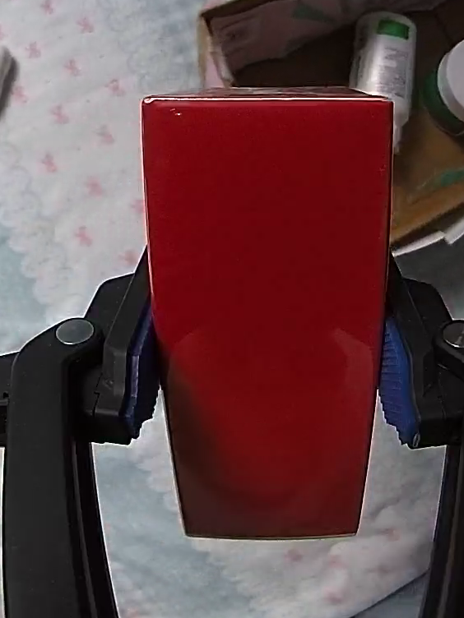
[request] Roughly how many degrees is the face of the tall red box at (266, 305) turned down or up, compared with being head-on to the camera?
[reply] Down by 21 degrees
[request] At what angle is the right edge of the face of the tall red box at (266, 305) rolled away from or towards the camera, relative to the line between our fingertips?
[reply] Away from the camera by 1 degree
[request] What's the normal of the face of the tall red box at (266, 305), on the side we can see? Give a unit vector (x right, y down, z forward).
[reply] x=-0.04, y=0.37, z=-0.93
